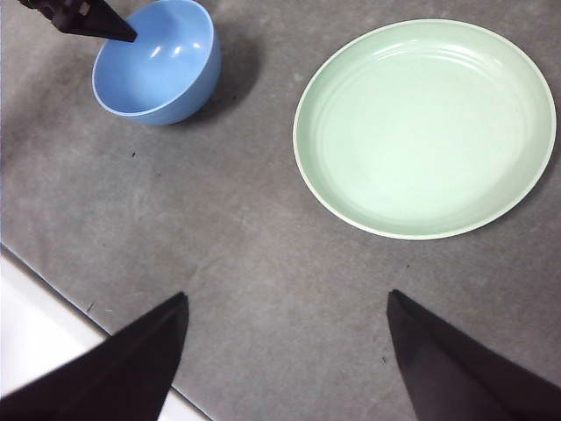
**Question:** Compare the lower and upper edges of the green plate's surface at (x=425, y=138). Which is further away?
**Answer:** Upper.

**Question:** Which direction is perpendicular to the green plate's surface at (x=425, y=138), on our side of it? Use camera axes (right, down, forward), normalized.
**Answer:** (-0.29, -0.31, -0.91)

